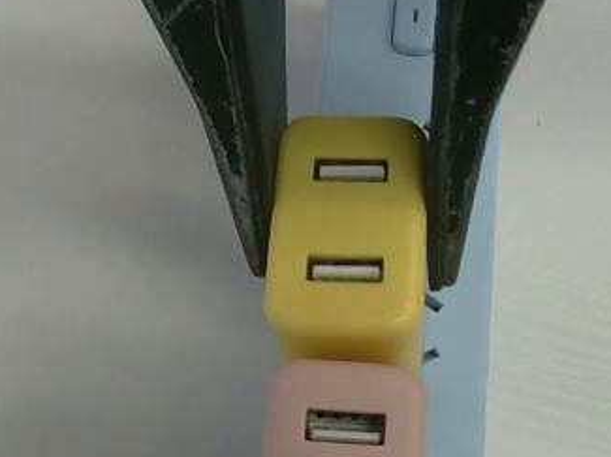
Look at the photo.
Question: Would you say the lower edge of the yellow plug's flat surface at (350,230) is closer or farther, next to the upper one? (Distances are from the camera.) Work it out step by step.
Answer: Normal (right, down, forward): (-0.05, -0.43, -0.90)
Result: closer

